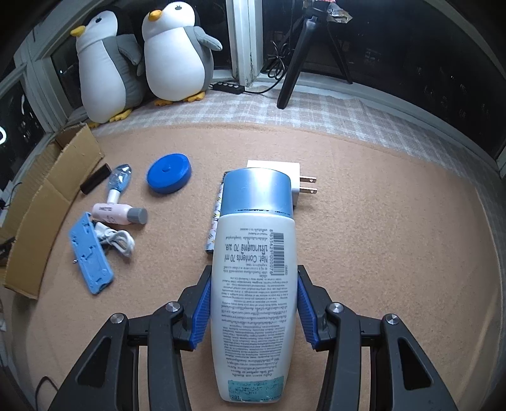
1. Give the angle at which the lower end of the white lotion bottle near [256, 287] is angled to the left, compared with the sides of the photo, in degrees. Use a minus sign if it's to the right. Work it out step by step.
Ends: lower [252, 403]; upper [259, 167]
Result: 2
